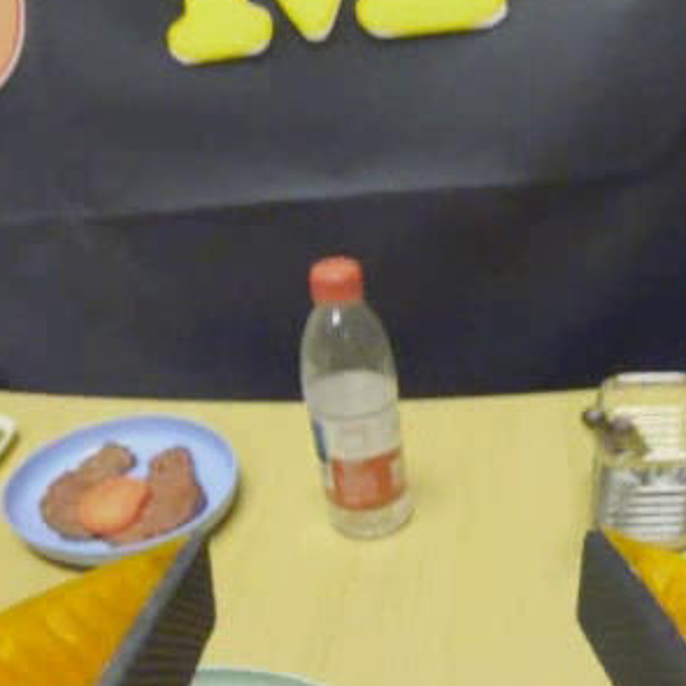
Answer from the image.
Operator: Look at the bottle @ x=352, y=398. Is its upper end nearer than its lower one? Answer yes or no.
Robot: yes
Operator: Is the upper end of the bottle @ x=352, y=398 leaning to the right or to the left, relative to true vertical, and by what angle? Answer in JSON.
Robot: {"direction": "right", "degrees": 5}
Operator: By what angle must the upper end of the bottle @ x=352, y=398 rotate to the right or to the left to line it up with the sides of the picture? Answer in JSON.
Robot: {"turn": "right", "degrees": 8}
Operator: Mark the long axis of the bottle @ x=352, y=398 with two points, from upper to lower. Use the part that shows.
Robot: x=333, y=258 and x=373, y=536
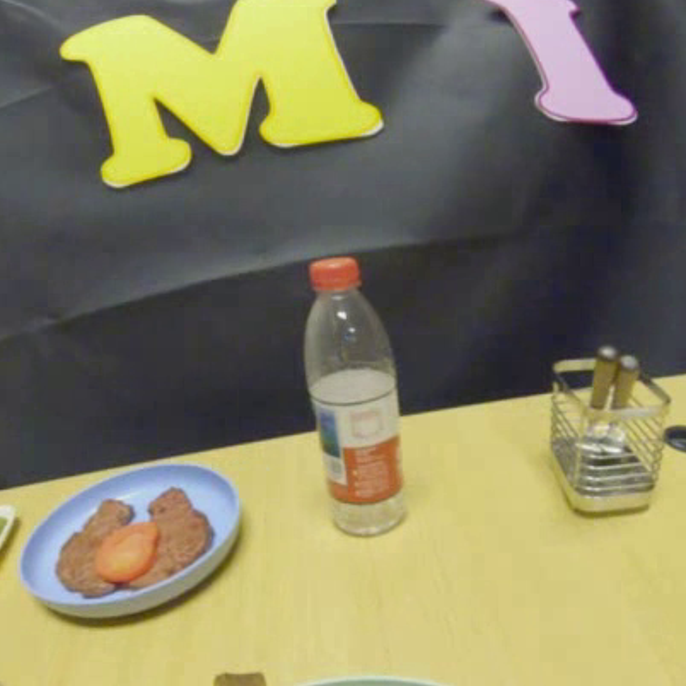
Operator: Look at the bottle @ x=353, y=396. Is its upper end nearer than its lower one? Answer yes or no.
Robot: yes
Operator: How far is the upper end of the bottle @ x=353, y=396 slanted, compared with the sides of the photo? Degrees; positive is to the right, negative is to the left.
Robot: -8
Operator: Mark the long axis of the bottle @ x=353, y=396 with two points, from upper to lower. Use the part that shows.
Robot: x=331, y=258 and x=368, y=535
